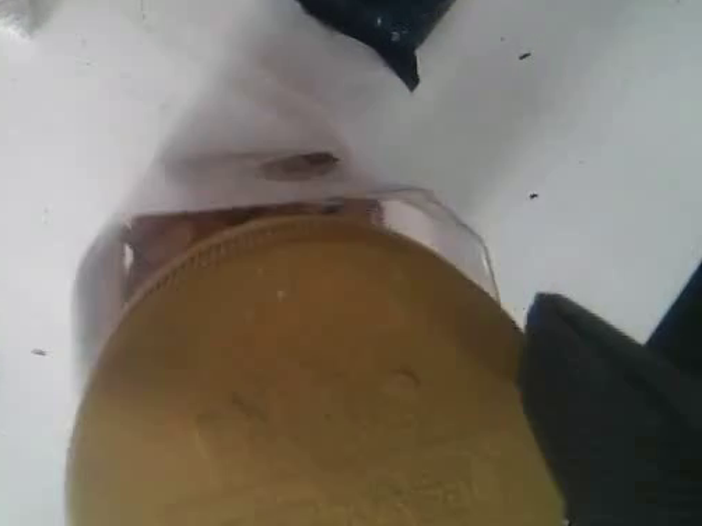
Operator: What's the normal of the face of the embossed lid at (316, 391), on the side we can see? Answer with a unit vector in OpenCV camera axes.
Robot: x=0.15, y=0.13, z=-0.98
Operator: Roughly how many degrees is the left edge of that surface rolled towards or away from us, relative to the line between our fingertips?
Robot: 0°
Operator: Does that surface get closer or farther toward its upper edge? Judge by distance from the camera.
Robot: Closer
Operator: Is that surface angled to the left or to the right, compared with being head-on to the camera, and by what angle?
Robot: 6° right
